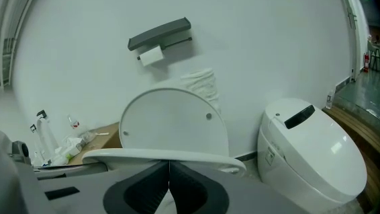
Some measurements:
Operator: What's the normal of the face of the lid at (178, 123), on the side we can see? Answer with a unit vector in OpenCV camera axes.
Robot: [0.00, 0.27, -0.96]
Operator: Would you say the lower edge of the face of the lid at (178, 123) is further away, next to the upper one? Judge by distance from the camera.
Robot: yes
